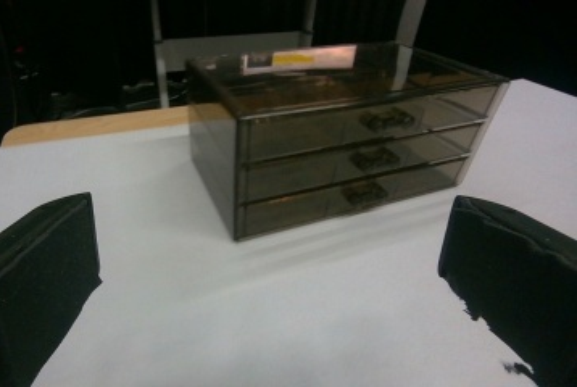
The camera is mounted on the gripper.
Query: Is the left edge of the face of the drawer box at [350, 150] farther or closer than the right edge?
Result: closer
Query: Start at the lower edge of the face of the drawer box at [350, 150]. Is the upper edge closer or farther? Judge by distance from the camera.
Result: closer
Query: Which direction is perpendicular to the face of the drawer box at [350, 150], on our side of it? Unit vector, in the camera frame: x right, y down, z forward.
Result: [0.43, 0.55, -0.72]
